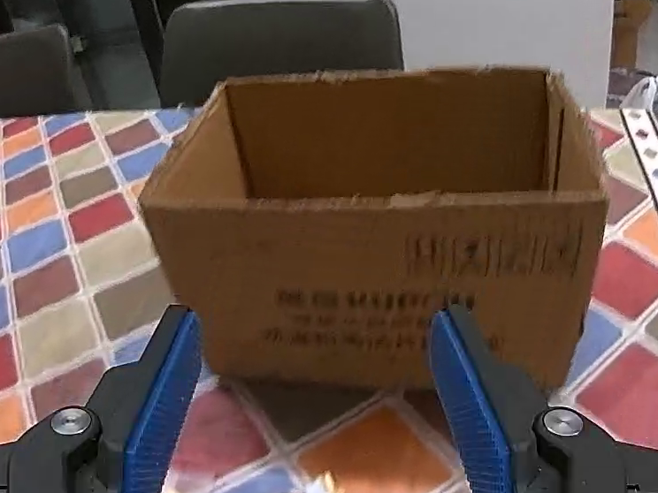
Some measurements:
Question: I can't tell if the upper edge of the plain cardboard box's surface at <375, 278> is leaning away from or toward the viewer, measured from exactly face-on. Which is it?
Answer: toward

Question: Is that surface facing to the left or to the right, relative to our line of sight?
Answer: left

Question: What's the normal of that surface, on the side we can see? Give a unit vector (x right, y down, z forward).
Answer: (-0.18, 0.66, -0.73)

